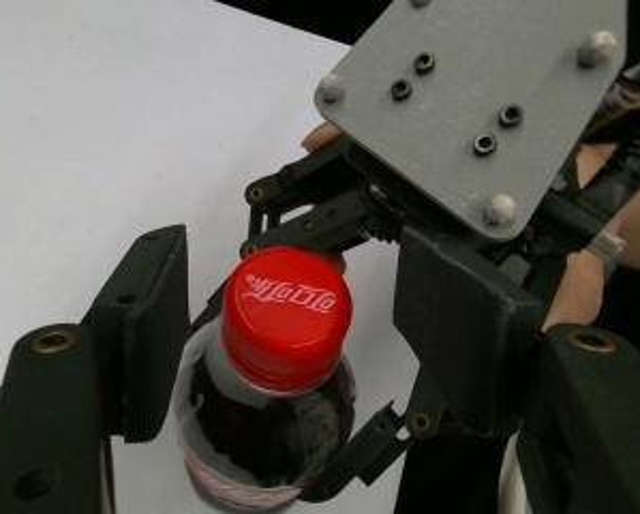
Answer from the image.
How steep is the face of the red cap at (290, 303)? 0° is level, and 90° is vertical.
5°
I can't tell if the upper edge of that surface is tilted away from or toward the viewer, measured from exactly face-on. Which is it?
away from the viewer
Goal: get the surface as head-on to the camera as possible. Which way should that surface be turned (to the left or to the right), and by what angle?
turn it to the left by 8°
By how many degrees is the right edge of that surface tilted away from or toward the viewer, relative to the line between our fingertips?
away from the viewer by 4°
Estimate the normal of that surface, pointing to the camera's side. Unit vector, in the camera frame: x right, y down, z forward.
[0.18, -0.49, -0.85]
